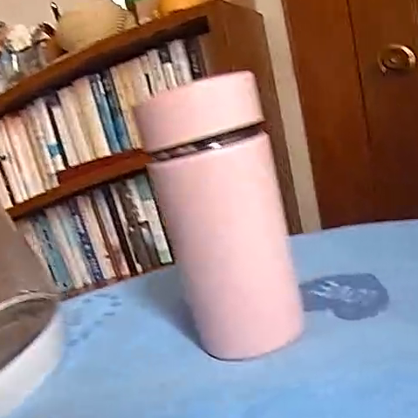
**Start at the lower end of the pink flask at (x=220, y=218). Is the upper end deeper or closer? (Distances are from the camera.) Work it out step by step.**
Ends: upper (x=188, y=83); lower (x=256, y=355)
Axis, lower to upper (right, down, forward): (-0.26, -0.94, -0.20)
Result: closer

